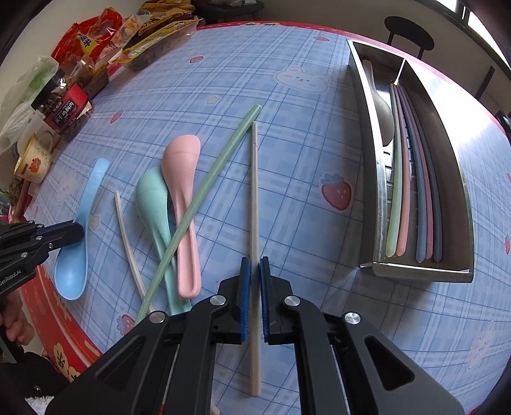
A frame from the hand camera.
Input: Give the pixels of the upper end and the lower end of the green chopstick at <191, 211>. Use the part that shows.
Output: <259, 105> and <137, 324>
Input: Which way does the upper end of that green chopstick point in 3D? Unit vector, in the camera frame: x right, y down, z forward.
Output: x=0.42, y=-0.85, z=0.31
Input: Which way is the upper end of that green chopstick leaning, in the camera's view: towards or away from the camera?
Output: Away from the camera.
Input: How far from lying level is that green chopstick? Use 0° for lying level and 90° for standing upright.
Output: 3 deg.
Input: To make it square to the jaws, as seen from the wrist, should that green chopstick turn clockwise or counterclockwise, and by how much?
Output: Turn it counterclockwise by 29 deg.
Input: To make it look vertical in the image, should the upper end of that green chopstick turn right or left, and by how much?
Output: Turn it left by 29 deg.
